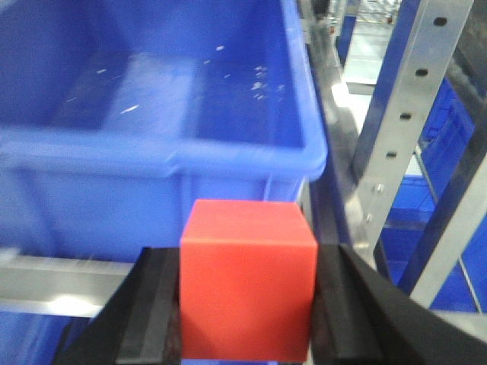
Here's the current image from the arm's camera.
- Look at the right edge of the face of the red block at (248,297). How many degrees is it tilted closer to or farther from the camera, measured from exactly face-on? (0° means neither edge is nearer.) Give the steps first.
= Normal (right, down, forward): [0.06, 0.38, -0.92]
Result: Farther from the camera by 5 degrees
